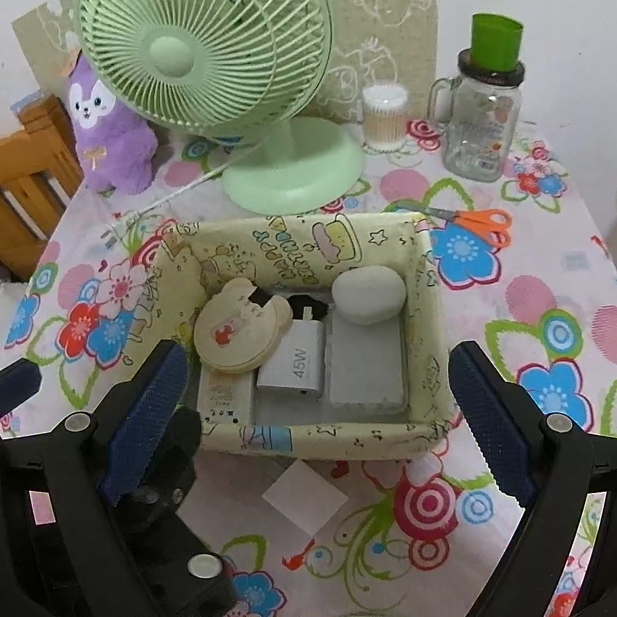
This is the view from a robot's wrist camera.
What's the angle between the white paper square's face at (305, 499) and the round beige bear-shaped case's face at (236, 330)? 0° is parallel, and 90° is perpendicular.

8 deg

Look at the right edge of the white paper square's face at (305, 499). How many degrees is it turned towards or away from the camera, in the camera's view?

8 deg towards

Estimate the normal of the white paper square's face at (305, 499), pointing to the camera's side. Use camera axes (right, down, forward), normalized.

[-0.12, -0.45, -0.88]

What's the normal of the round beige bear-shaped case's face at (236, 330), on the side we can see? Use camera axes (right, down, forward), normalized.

[-0.25, -0.47, -0.85]

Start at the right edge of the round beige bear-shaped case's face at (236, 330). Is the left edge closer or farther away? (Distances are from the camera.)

farther away

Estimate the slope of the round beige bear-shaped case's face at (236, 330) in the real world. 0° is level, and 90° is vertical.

7 deg

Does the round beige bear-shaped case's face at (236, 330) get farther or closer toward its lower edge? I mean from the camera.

closer

